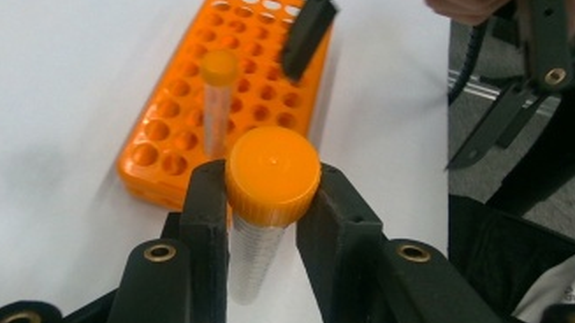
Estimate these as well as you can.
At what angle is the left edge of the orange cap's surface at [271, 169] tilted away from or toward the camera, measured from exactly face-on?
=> 7 degrees toward the camera
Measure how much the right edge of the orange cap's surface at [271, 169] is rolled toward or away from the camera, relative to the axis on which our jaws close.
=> 1 degree away from the camera
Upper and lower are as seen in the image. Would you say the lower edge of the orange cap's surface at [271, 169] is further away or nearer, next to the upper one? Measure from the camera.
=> nearer
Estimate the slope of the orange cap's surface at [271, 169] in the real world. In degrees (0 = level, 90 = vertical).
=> 4 degrees
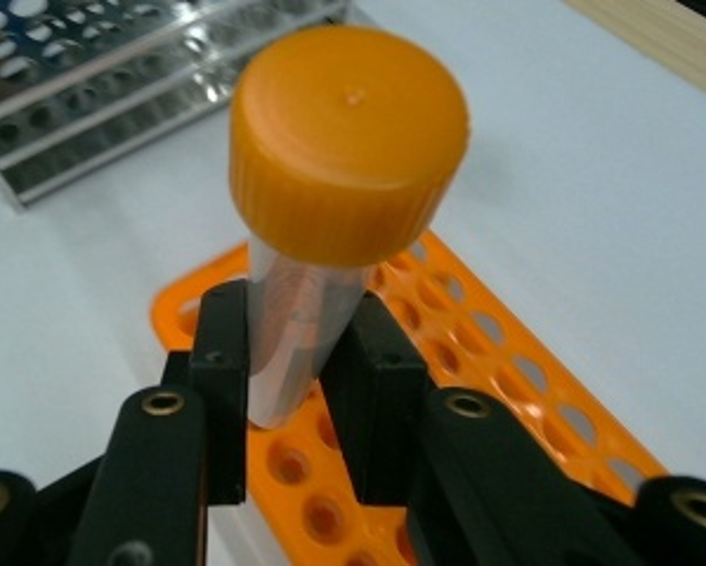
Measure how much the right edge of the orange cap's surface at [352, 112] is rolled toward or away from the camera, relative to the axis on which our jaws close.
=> 4 degrees toward the camera
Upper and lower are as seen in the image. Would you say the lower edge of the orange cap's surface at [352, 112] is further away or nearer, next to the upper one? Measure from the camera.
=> nearer
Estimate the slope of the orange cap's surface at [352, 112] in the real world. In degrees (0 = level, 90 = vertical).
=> 3 degrees
